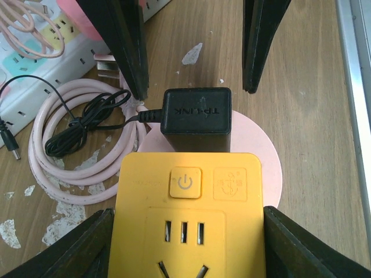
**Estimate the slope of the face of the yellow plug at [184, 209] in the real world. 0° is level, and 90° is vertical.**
2°.

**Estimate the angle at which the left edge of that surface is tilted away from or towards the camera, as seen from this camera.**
8° away.

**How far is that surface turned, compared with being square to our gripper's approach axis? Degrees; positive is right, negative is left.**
-10

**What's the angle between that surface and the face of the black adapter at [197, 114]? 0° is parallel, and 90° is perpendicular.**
1°.

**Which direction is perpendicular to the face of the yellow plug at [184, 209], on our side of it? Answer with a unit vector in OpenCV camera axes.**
x=-0.13, y=-0.31, z=-0.94

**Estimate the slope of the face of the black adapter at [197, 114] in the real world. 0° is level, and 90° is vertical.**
3°.

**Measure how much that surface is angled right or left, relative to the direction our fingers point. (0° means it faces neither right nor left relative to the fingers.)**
11° left.

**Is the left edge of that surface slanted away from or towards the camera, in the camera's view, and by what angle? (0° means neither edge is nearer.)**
6° away.

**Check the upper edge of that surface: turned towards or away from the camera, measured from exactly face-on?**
Away.

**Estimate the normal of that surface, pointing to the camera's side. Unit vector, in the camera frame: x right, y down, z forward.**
x=-0.15, y=-0.30, z=-0.94

